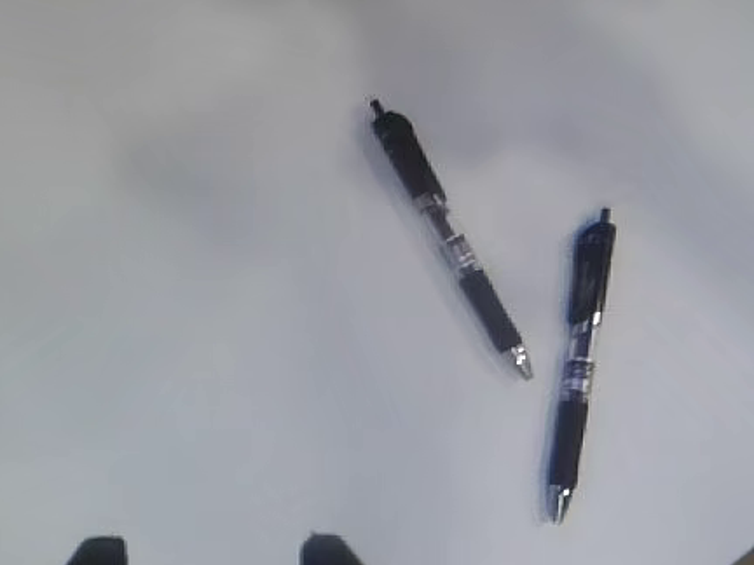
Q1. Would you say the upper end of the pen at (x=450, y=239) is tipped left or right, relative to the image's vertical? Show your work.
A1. Ends: upper (x=376, y=97); lower (x=525, y=380)
Result: Left

